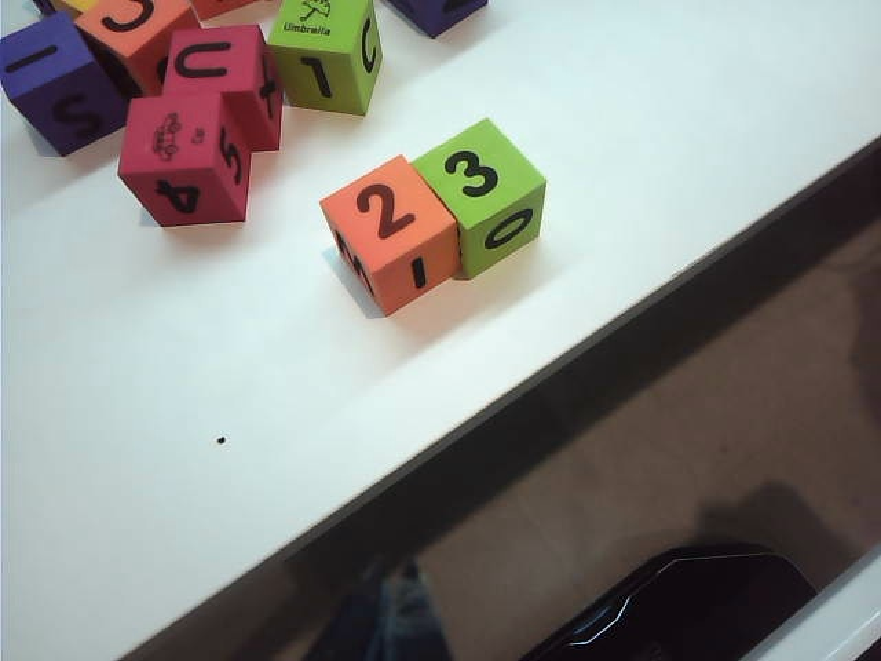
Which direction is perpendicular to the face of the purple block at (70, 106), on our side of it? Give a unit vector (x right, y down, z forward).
[0.52, 0.77, -0.38]
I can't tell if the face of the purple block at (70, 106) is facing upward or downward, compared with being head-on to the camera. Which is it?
down
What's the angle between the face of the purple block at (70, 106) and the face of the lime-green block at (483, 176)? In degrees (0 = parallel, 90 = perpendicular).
90 degrees
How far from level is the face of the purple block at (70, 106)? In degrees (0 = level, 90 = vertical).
89 degrees
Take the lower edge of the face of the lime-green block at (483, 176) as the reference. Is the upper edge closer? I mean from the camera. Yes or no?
no
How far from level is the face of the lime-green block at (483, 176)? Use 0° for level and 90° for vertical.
1 degree
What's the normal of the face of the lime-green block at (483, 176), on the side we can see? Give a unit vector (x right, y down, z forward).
[-0.05, -0.41, -0.91]
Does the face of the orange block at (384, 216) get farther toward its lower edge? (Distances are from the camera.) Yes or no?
no
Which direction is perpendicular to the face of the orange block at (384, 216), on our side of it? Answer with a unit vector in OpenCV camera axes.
[-0.07, -0.40, -0.92]
